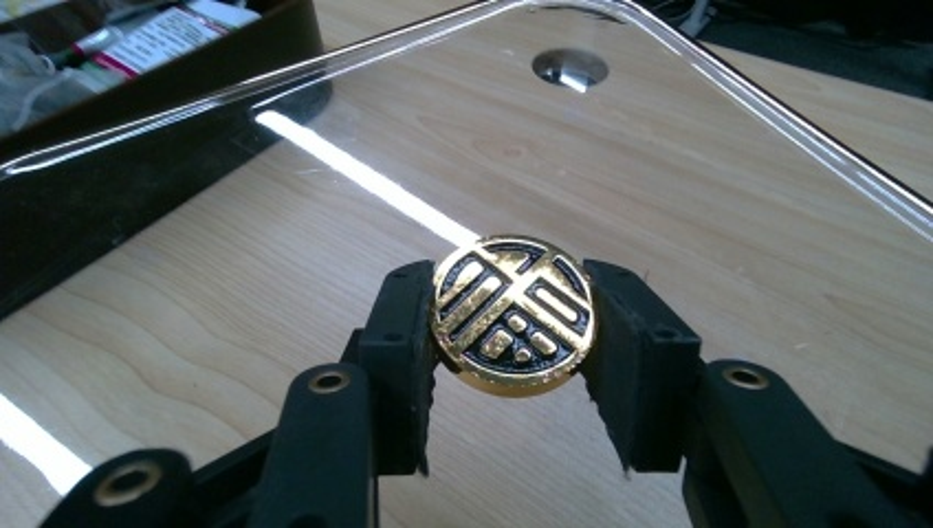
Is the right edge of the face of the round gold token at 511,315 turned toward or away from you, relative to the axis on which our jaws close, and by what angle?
4° toward
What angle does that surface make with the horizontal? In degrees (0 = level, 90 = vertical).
7°
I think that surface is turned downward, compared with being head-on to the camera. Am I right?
no
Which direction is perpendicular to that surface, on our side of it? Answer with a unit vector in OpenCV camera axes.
[-0.06, -0.54, -0.84]
